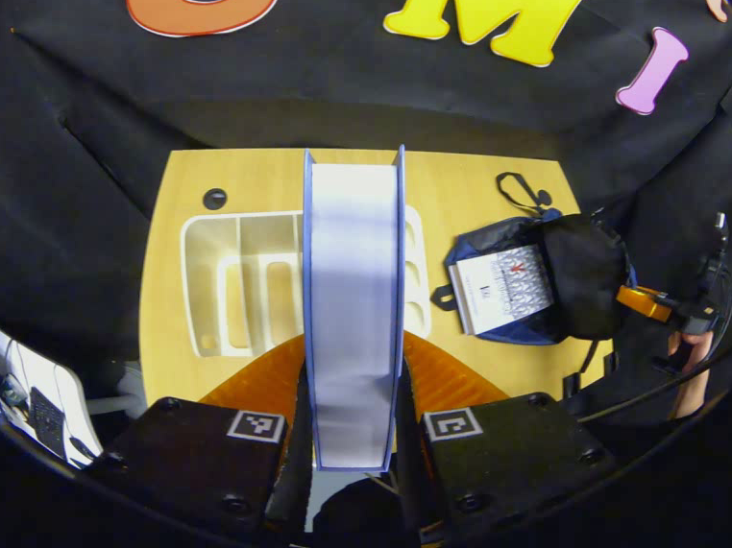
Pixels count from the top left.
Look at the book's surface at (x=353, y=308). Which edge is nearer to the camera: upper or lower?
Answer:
upper
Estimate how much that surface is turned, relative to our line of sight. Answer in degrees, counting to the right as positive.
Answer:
1
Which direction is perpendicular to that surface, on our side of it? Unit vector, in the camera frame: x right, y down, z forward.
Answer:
[0.06, 0.09, -0.99]
